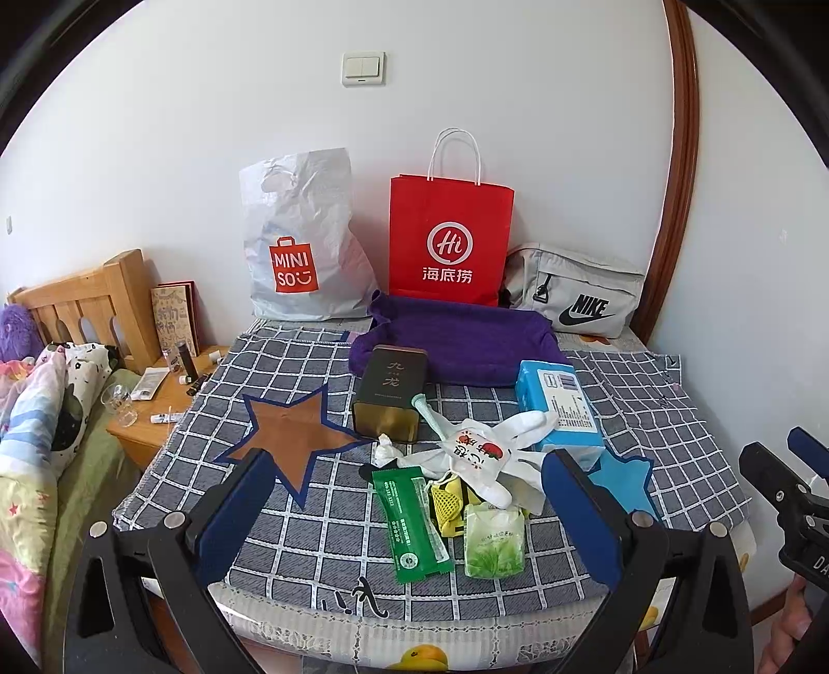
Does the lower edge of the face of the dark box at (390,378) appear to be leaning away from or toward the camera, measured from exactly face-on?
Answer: Toward
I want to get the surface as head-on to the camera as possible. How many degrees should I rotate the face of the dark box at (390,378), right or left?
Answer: 0 deg
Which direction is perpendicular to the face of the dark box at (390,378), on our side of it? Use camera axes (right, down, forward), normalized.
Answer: [0.04, -0.85, -0.53]
